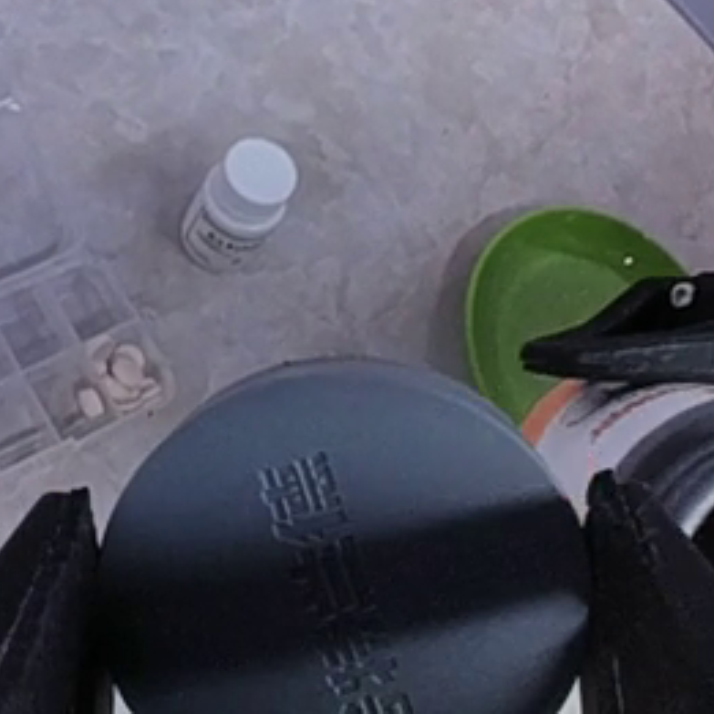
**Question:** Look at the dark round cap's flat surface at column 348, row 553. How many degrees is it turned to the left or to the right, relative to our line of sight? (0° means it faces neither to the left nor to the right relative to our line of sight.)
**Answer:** 0 degrees

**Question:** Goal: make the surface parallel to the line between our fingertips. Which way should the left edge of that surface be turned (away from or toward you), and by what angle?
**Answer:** turn it toward me by 1 degree

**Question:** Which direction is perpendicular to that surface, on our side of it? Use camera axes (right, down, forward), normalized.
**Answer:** x=0.00, y=-0.11, z=-0.99

